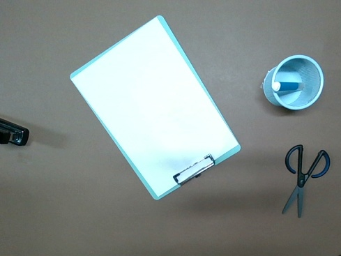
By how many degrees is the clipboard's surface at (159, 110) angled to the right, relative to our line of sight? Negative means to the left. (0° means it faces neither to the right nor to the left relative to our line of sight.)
-12

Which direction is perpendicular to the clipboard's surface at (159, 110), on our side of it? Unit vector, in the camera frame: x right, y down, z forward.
x=-0.17, y=0.06, z=-0.98

